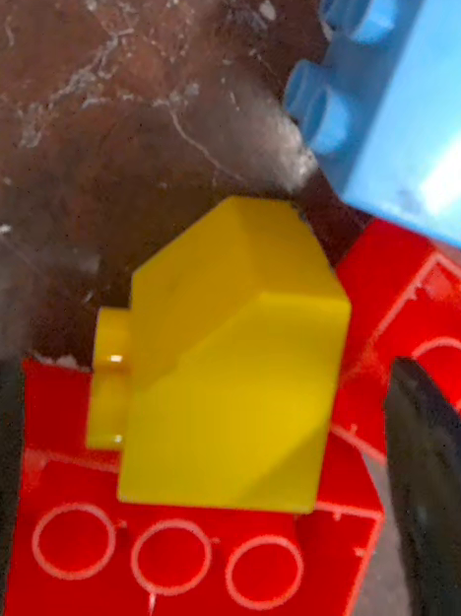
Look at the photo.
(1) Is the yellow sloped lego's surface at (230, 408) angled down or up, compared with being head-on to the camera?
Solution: down
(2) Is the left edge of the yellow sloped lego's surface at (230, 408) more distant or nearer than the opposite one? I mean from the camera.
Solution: nearer
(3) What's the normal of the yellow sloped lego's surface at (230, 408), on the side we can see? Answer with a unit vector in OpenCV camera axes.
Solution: (0.13, 0.52, -0.84)
